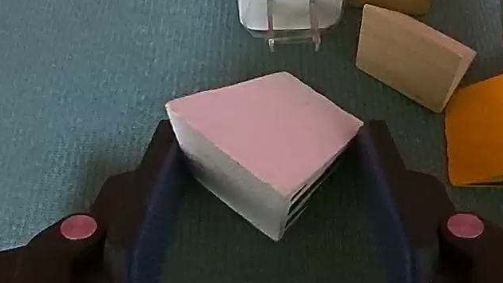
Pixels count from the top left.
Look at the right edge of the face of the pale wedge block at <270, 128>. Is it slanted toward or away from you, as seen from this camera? Away
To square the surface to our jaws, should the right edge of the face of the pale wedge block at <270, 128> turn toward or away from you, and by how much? Turn it toward me by 13°
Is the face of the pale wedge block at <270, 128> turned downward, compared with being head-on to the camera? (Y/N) N
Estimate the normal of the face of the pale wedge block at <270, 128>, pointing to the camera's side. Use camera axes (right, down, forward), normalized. [0.20, -0.66, -0.72]
